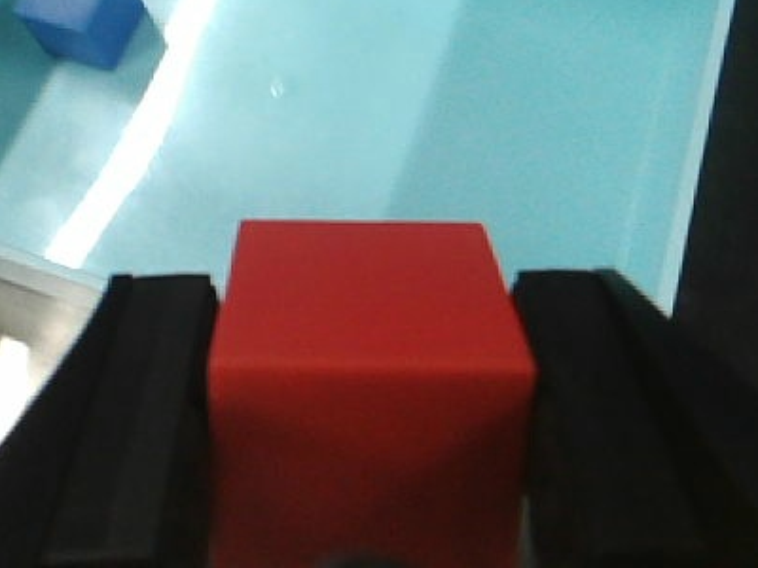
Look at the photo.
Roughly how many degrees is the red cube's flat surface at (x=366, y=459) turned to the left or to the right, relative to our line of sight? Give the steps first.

Normal (right, down, forward): (0.07, 0.56, -0.83)
Result: Right by 4 degrees.

